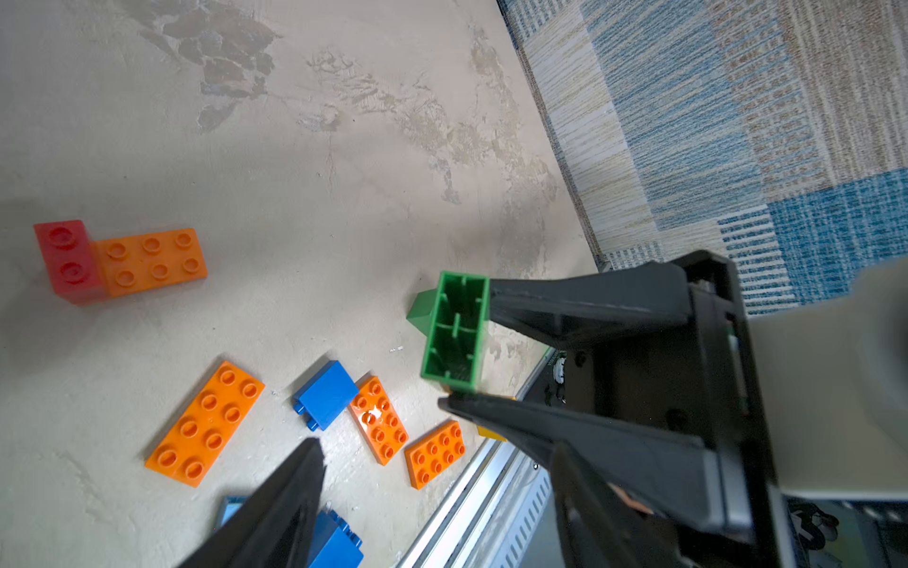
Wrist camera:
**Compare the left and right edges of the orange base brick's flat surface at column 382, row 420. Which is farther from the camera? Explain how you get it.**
Normal (right, down, forward): (0.62, -0.18, -0.77)
Result: right

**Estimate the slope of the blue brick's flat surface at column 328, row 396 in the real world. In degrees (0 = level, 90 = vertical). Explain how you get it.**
Normal (right, down, forward): (0.65, -0.22, -0.73)
Up: (0.66, -0.18, -0.73)
Result: 3°

